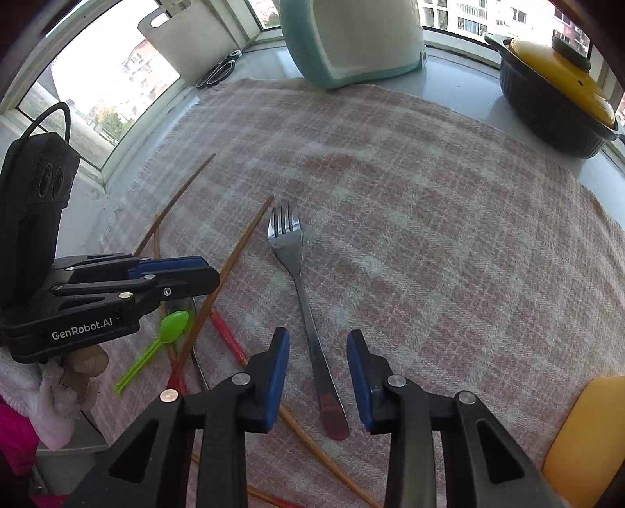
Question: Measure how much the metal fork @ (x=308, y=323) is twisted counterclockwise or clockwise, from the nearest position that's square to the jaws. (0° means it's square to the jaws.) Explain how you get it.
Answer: Ends: upper (x=278, y=204); lower (x=341, y=440)
Axis, lower to upper (right, down, forward): [-0.26, -0.90, 0.35]
Fingers: [0.01, -0.18, 0.98]
Result: Counterclockwise by 18°

